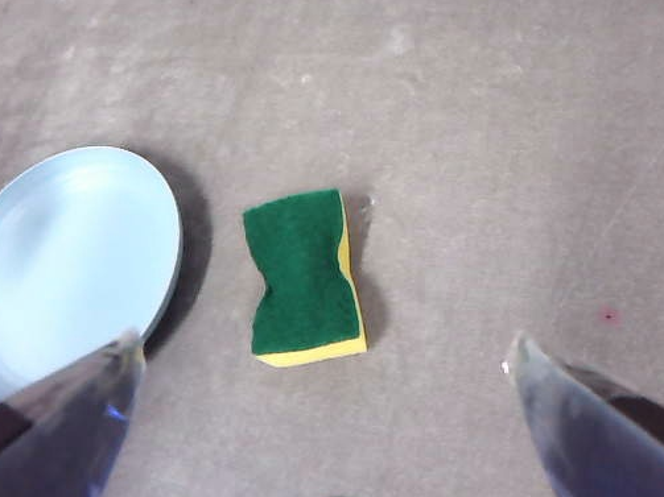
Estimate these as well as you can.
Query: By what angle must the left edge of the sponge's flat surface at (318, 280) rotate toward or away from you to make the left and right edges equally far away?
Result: Turn it toward me by 24 deg.
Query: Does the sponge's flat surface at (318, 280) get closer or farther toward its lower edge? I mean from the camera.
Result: Closer.
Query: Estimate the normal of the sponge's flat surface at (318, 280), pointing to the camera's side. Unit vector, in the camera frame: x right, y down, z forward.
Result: x=-0.38, y=-0.30, z=-0.88
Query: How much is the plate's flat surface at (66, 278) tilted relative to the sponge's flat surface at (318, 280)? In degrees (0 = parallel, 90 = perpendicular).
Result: 5 deg.
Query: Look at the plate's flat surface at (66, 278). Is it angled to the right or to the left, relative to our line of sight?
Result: Left.
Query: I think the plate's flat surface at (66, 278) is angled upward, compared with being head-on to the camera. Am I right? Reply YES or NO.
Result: YES
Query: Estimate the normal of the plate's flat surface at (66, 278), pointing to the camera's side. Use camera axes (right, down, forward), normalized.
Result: x=-0.30, y=-0.36, z=-0.88
